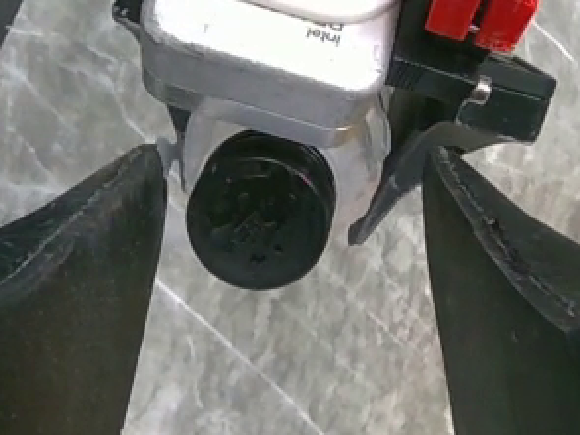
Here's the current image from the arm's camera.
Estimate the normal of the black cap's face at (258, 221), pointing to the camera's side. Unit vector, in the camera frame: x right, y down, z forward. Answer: x=-0.10, y=0.44, z=-0.89
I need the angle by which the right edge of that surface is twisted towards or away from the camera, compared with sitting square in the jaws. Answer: 3° towards
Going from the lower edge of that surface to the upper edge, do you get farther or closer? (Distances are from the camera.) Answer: Closer
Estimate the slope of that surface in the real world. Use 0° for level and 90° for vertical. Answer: 22°
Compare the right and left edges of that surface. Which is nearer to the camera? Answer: Right
